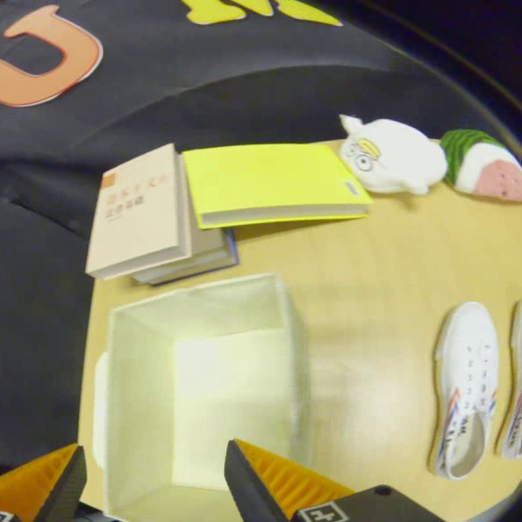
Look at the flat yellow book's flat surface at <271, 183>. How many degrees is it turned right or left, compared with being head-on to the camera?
Right by 9°
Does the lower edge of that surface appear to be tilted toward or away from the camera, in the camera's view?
Toward the camera
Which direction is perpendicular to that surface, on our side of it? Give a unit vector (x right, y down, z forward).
[0.10, -0.50, -0.86]
